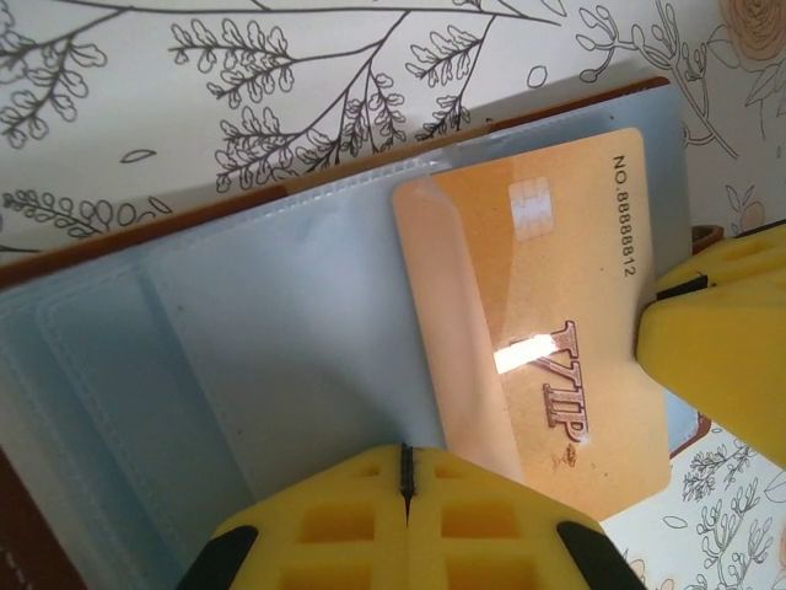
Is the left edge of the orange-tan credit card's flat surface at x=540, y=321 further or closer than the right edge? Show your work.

Normal (right, down, forward): (0.30, 0.16, -0.94)
Result: Closer

